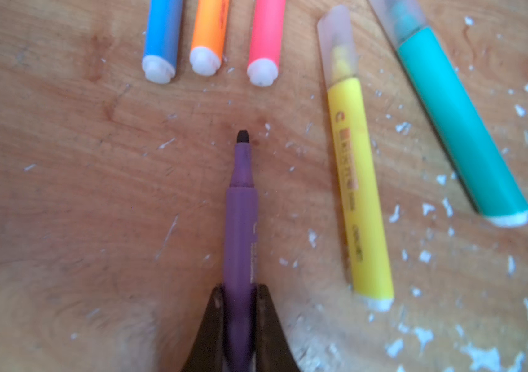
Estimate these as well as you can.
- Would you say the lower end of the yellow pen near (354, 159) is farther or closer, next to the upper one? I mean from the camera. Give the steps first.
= Ends: lower (377, 311); upper (330, 9)
Axis, upper to lower (right, down, forward): x=0.10, y=0.99, z=-0.09
Result: closer
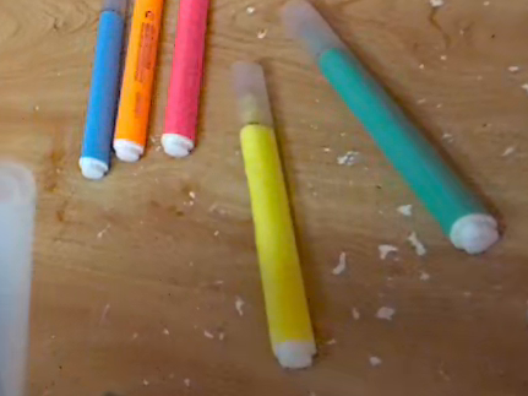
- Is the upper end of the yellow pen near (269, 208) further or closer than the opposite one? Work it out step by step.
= Ends: upper (246, 62); lower (295, 368)
Axis, lower to upper (right, down, forward): x=-0.09, y=-0.86, z=0.51
Result: further
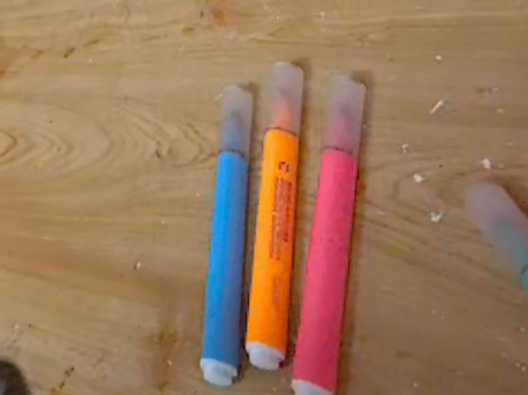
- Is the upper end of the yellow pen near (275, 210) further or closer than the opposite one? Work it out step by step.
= Ends: upper (286, 62); lower (264, 369)
Axis, lower to upper (right, down, forward): x=0.12, y=-0.89, z=0.44
Result: further
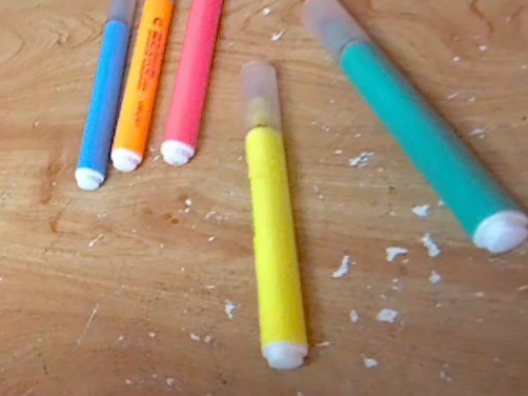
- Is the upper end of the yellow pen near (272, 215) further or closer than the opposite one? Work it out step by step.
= Ends: upper (256, 62); lower (288, 369)
Axis, lower to upper (right, down, forward): x=-0.09, y=-0.85, z=0.53
Result: further
